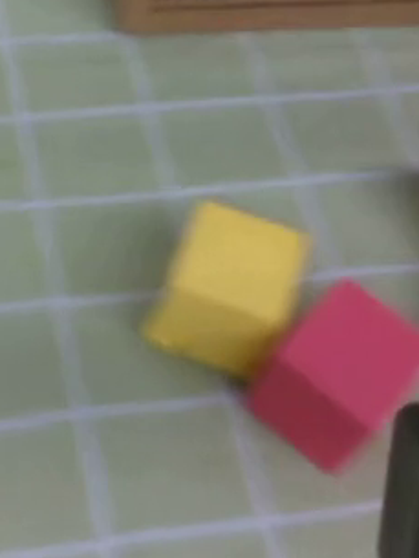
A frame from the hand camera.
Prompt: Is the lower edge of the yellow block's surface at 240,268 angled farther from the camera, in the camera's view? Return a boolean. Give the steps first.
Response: Normal (right, down, forward): x=0.20, y=-0.50, z=-0.84
Result: false

